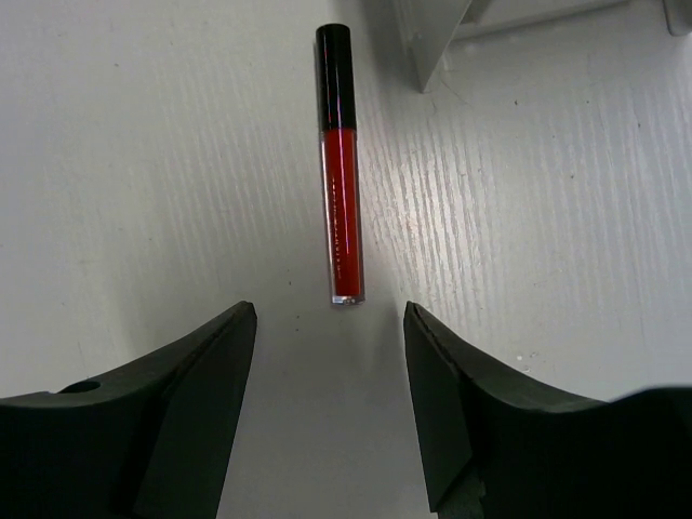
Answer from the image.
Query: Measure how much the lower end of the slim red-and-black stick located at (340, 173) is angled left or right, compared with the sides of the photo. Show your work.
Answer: Ends: lower (348, 304); upper (332, 24)
Result: 3° right
